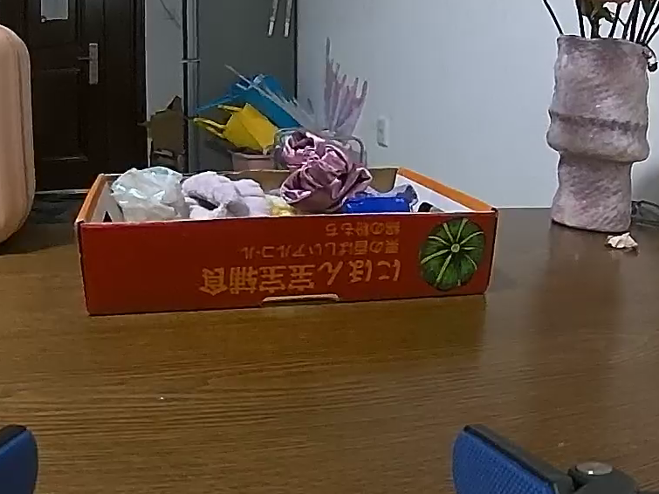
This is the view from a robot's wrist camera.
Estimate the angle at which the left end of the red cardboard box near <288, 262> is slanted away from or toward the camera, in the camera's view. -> toward by 14 degrees
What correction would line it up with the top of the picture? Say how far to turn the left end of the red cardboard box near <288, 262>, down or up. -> turn it up by 5 degrees
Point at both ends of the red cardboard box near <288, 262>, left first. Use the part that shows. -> <79, 279> and <498, 245>
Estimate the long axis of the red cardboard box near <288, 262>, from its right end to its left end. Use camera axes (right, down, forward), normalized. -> [-0.96, 0.07, -0.28]
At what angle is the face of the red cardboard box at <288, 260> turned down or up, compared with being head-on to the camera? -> down by 20 degrees
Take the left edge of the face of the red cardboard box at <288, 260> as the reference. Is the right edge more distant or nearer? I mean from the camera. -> more distant
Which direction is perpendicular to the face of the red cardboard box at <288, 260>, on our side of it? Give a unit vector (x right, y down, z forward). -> [0.26, 0.32, -0.91]
